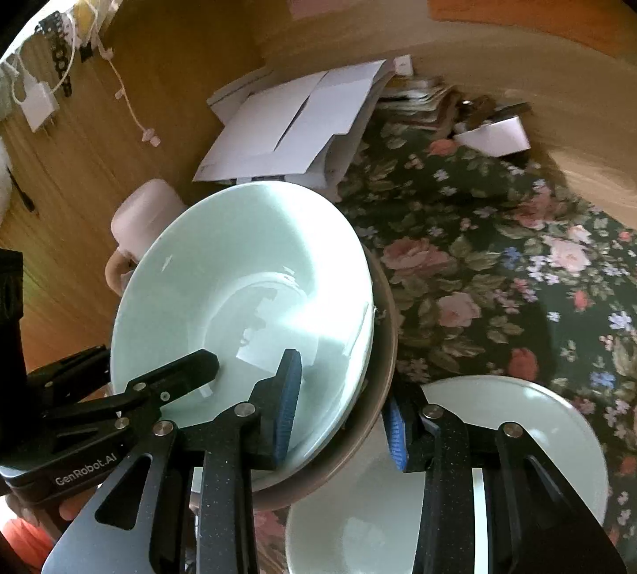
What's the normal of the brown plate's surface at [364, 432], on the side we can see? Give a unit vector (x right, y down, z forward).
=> x=-0.21, y=-0.49, z=-0.85
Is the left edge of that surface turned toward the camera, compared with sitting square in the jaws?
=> no
